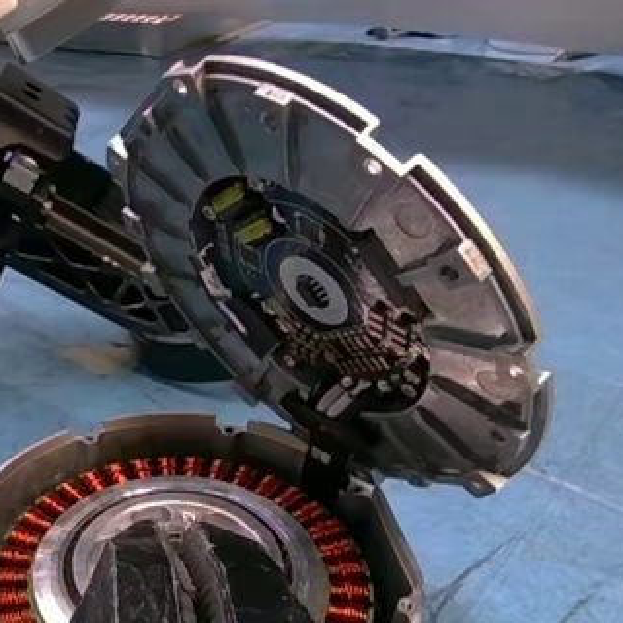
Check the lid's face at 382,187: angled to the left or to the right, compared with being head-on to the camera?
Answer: left
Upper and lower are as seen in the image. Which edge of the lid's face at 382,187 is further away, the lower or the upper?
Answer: lower
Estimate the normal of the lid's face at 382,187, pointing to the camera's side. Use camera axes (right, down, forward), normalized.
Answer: [-0.62, 0.63, -0.47]
